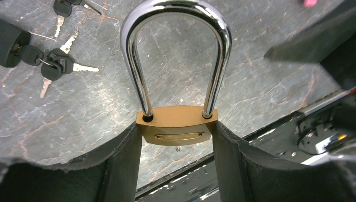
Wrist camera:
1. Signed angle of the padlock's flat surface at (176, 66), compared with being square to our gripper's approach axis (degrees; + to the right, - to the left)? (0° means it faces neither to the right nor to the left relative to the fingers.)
15
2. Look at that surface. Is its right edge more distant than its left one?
Yes
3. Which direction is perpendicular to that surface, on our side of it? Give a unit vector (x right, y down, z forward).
(0.19, 0.19, -0.96)
